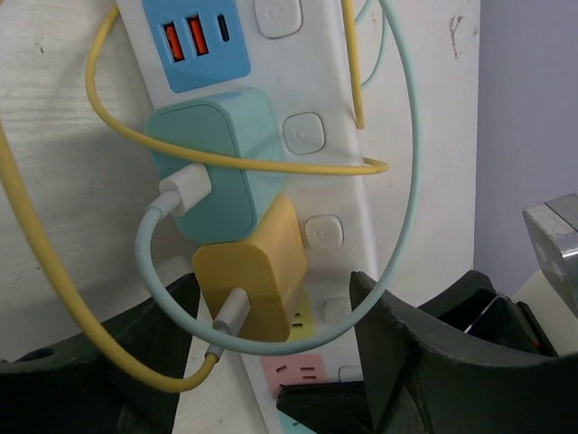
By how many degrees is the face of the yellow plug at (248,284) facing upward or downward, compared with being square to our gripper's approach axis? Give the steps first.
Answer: Normal (right, down, forward): (-0.18, 0.36, -0.91)
Fingers: (0.00, -0.74, 0.67)
Result: 26 deg up
